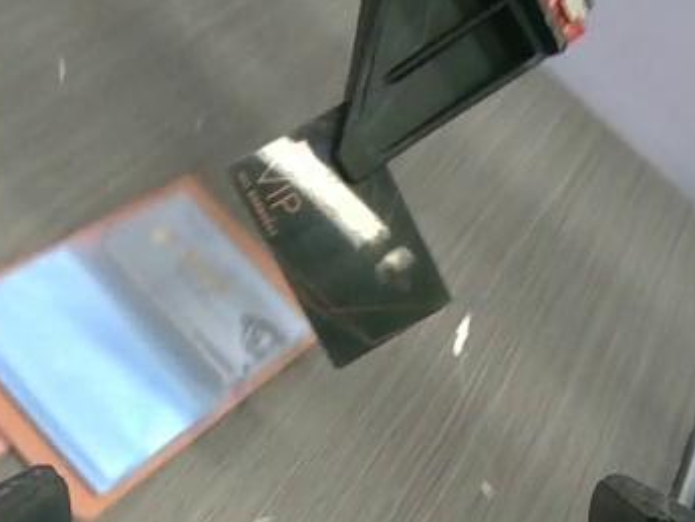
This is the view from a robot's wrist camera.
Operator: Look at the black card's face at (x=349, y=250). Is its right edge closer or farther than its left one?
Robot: farther
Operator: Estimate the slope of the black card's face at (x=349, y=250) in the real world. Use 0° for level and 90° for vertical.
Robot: 38 degrees
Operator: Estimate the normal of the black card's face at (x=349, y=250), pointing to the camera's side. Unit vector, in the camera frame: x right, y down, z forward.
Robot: x=0.23, y=-0.02, z=-0.97
